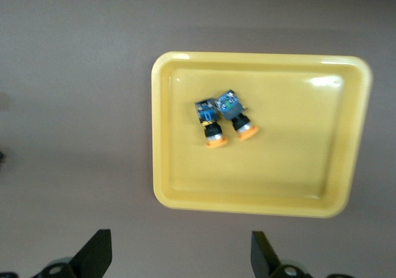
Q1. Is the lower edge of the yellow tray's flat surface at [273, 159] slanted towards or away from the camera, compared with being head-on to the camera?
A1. Away from the camera.

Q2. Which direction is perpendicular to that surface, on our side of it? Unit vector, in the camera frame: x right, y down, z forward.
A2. (-0.09, 0.21, -0.97)

